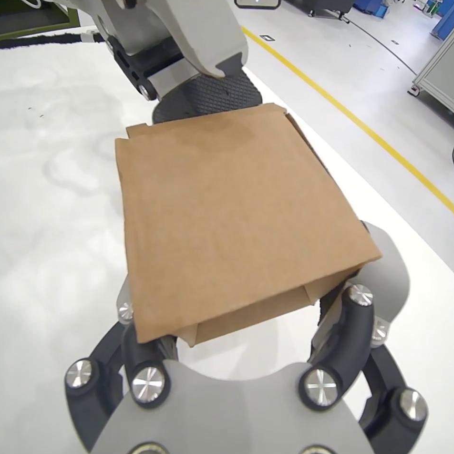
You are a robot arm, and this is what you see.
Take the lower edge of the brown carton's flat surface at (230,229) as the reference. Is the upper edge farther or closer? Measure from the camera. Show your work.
Normal (right, down, forward): x=-0.02, y=-0.48, z=-0.88
Result: farther
